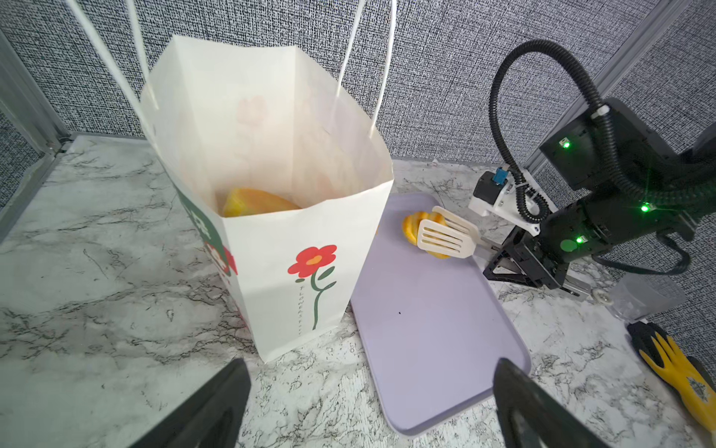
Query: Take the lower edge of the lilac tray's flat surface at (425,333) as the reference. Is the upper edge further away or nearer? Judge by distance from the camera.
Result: further away
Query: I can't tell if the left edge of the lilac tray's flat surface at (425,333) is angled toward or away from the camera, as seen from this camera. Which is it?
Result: toward
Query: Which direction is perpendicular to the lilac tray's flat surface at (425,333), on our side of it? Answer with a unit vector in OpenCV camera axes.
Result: (0.23, -0.61, -0.76)
